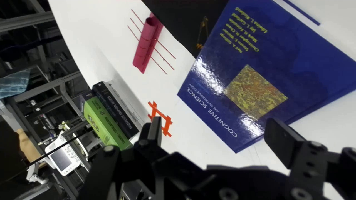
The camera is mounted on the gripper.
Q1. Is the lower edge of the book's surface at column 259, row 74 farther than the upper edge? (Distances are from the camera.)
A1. yes

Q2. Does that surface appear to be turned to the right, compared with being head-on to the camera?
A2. no

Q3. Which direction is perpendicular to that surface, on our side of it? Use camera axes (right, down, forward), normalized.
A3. x=-0.64, y=0.49, z=-0.59

